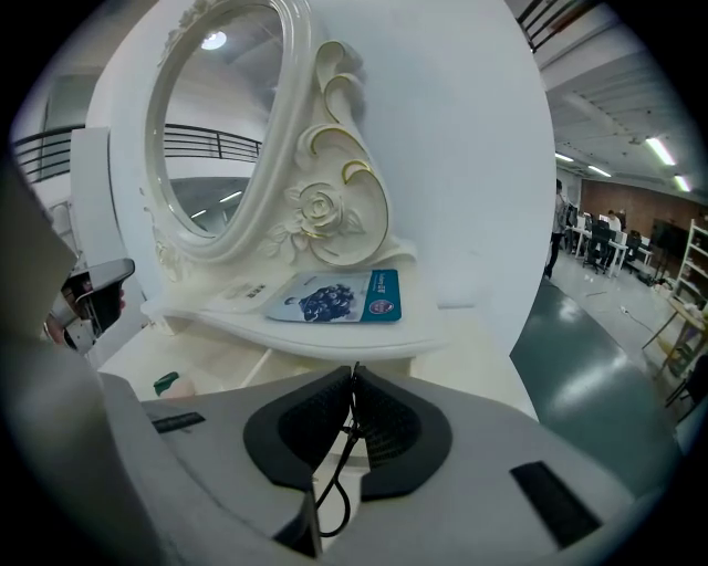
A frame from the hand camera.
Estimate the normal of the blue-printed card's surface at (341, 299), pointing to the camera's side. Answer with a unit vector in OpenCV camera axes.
[-0.13, -0.87, -0.47]

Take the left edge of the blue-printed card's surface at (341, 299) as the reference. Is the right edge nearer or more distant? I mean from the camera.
nearer

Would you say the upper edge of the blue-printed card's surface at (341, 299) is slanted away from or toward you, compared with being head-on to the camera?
away

